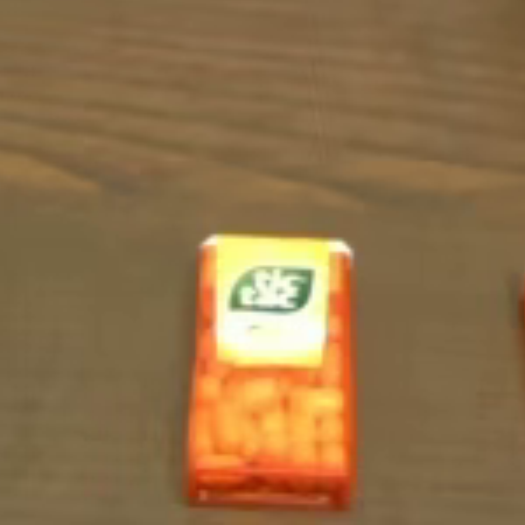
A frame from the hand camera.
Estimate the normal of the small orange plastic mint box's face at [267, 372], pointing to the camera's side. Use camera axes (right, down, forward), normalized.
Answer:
[0.04, -0.58, -0.81]
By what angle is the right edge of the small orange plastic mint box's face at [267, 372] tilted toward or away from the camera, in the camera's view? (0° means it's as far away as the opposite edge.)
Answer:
3° away from the camera
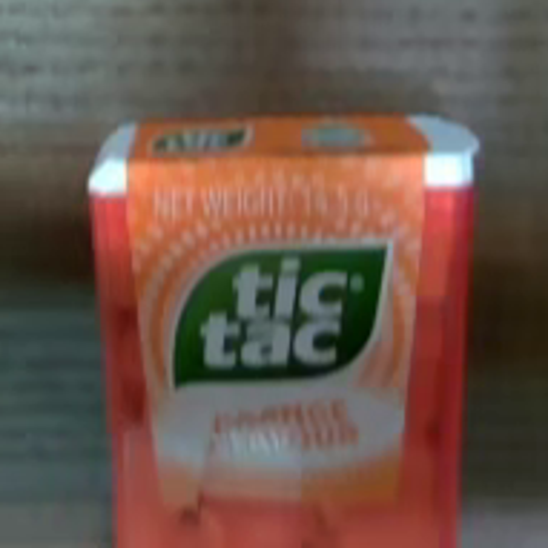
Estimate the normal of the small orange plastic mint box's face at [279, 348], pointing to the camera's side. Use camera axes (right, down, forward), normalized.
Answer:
[0.08, 0.42, -0.90]
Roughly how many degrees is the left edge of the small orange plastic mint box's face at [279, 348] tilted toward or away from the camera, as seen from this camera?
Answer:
5° toward the camera
